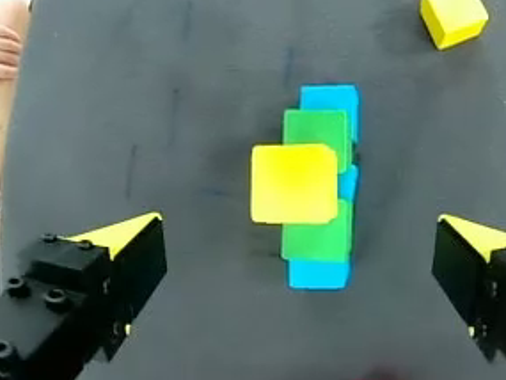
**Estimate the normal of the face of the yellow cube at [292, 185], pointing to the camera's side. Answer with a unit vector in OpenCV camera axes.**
x=-0.33, y=0.01, z=-0.95

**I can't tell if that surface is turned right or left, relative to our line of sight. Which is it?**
Left.

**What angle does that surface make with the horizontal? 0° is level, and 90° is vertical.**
1 deg.

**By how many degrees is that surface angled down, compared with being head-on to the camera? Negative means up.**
0

